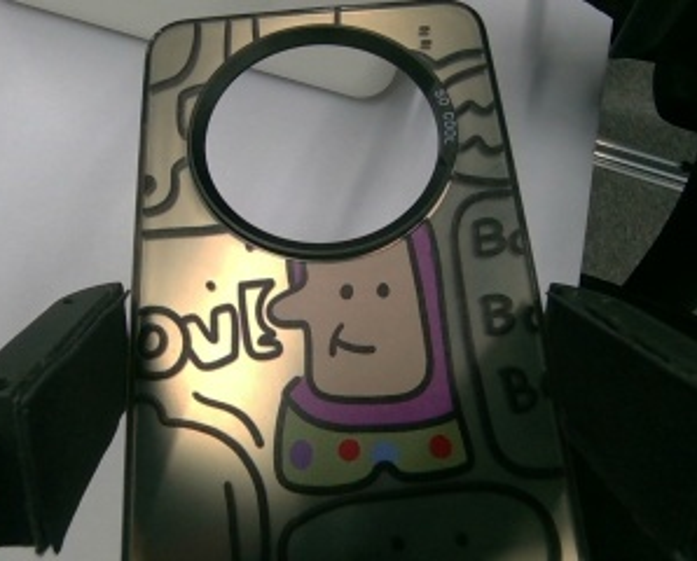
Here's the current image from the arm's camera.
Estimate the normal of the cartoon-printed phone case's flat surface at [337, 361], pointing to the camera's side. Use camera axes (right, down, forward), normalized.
x=0.07, y=-0.32, z=-0.94
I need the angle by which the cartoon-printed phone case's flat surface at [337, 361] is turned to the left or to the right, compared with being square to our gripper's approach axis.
4 degrees to the left
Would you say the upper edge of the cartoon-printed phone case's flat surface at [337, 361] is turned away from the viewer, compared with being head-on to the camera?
Yes
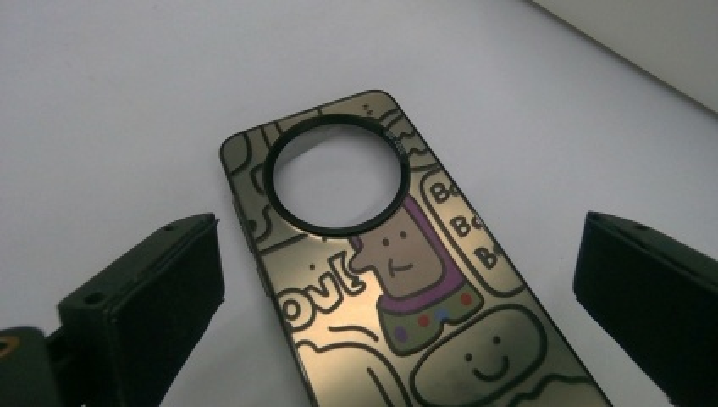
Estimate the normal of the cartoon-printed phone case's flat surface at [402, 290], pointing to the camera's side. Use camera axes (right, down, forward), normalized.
x=0.02, y=-0.49, z=-0.87
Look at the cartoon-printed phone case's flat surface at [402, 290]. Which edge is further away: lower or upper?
The upper edge
